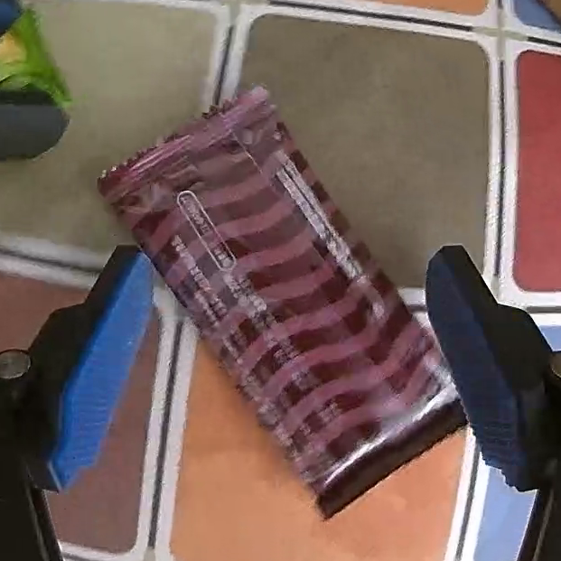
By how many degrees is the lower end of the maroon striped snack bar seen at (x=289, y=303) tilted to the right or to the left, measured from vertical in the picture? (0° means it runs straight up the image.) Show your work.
Ends: lower (x=401, y=473); upper (x=184, y=126)
Result: 32° to the right
